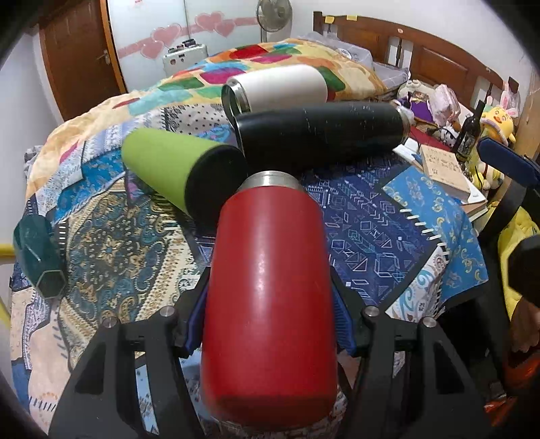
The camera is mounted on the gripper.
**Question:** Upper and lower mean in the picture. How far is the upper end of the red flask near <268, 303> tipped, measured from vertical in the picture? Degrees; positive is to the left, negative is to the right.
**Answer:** 0

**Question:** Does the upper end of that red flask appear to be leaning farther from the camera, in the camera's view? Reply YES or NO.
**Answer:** YES

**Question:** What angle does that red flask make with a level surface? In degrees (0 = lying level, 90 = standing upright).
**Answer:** 1 degree.

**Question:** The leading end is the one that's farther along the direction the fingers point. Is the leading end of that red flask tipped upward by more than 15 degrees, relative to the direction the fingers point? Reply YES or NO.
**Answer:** YES

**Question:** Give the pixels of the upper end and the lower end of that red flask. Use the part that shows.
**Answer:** <268, 171> and <269, 430>

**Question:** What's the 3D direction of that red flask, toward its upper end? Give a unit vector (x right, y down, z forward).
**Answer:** x=0.00, y=-0.81, z=0.59

